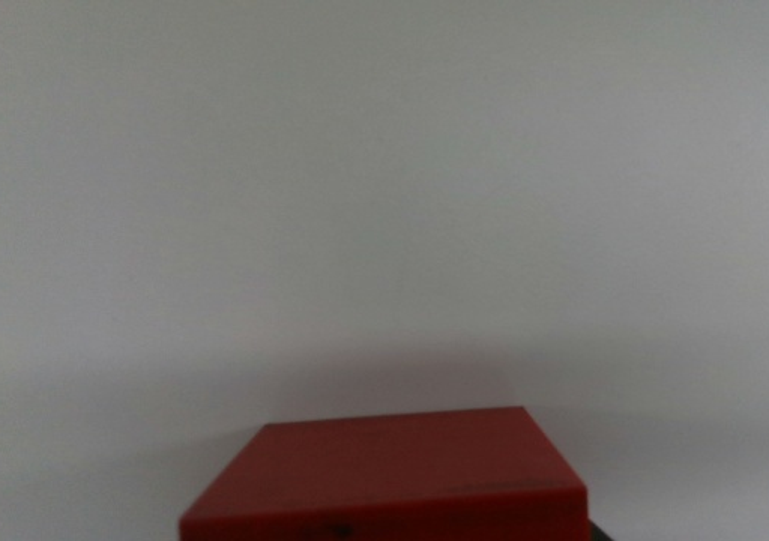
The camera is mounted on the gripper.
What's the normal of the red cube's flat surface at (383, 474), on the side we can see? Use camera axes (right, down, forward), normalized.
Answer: (-0.05, -1.00, -0.07)
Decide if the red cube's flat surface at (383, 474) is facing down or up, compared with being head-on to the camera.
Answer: up
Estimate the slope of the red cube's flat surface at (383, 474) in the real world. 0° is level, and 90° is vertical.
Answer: 88°
